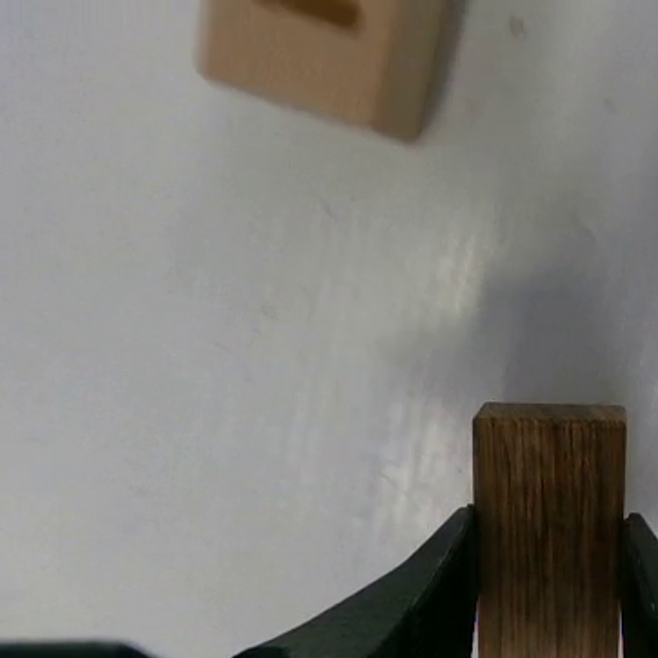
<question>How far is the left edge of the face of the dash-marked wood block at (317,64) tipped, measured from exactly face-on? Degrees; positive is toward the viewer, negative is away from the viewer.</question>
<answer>-19</answer>
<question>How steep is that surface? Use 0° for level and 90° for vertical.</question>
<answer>2°.</answer>
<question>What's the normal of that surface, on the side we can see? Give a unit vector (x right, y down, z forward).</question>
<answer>[-0.32, 0.16, -0.93]</answer>
